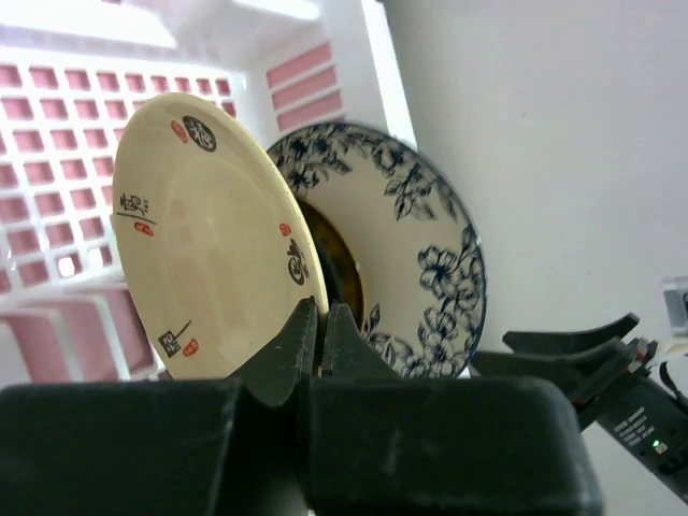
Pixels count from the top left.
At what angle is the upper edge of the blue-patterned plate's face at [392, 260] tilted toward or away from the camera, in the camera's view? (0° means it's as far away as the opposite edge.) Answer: 19° toward
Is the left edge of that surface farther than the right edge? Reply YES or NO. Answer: YES
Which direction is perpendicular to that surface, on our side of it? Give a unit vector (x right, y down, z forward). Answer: [-0.59, 0.27, -0.76]
